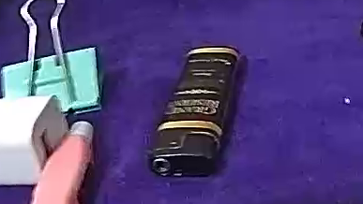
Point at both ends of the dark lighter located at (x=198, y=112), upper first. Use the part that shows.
(x=219, y=43) and (x=178, y=181)
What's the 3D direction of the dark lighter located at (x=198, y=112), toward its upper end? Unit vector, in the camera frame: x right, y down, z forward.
x=0.18, y=-0.58, z=0.79
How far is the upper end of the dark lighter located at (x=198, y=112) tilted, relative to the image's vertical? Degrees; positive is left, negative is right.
-17
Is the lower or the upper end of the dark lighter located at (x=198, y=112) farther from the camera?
upper
